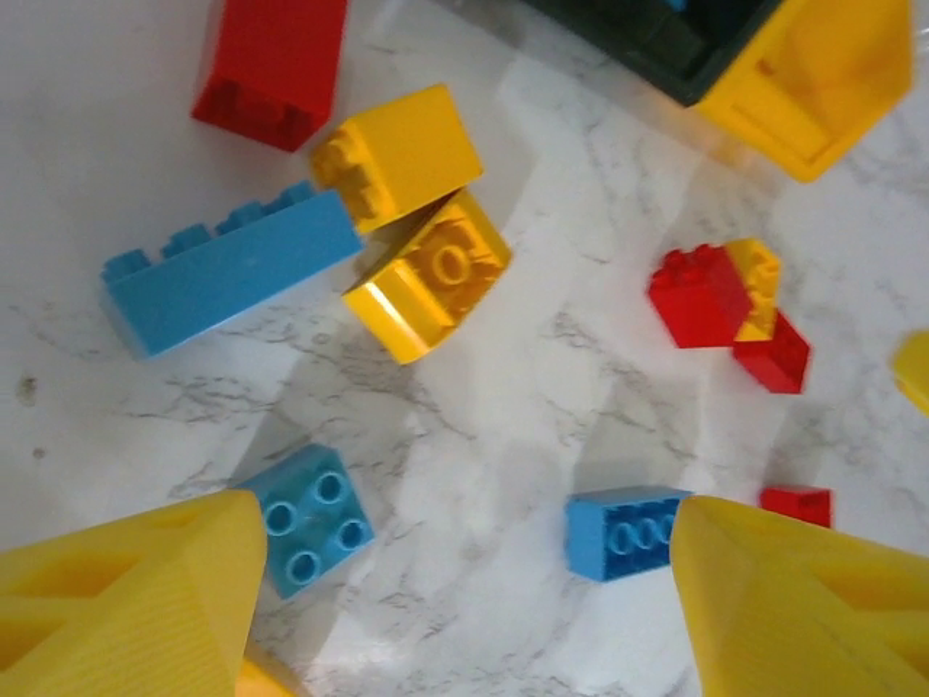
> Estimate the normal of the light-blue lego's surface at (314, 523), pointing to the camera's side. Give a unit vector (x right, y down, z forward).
(0.58, -0.07, -0.81)
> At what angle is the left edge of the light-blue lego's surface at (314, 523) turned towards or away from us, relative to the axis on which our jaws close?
Towards by 36 degrees.
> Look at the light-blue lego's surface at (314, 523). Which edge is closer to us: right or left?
Left.
